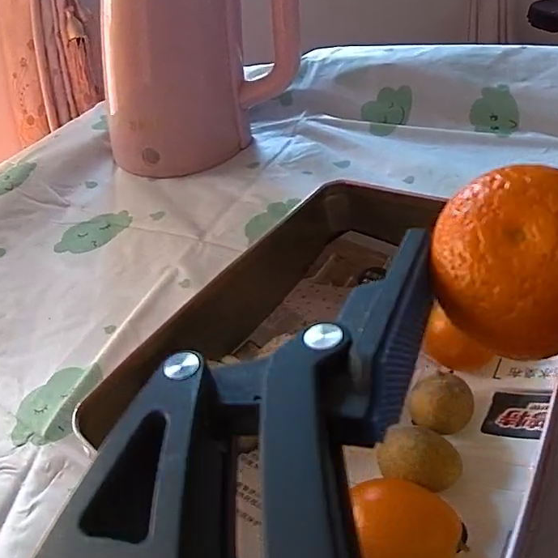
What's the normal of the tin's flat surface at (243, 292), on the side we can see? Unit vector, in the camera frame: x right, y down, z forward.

[0.79, 0.32, -0.53]

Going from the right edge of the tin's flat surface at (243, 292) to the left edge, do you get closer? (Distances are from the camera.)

Yep.

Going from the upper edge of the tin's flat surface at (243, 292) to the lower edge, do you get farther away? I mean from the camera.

Yep.

